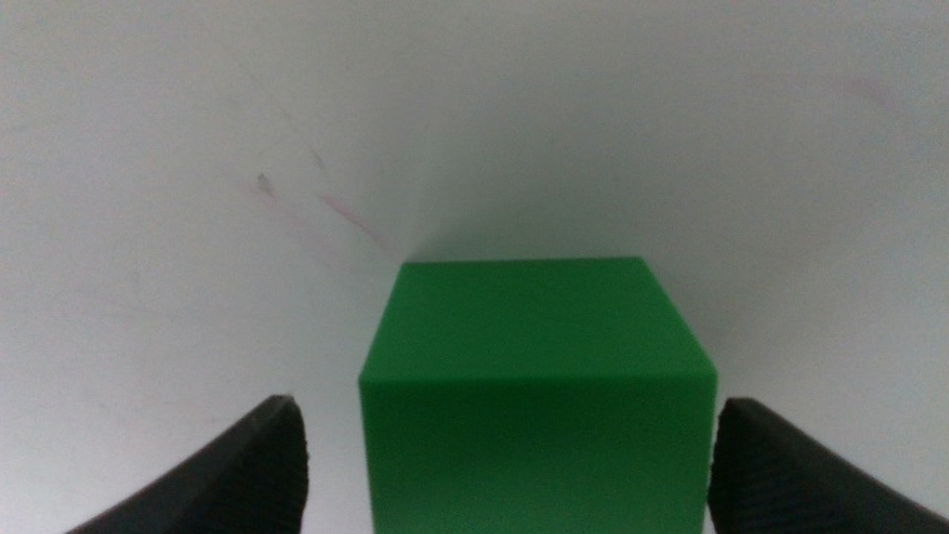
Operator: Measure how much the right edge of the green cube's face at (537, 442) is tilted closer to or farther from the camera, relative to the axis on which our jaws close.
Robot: Farther by 2 deg
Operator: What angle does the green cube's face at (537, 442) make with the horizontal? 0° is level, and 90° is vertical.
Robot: 2 deg
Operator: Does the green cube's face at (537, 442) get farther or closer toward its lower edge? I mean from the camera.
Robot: Farther
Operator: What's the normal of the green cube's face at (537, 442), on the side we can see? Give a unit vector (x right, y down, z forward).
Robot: x=0.02, y=0.31, z=-0.95
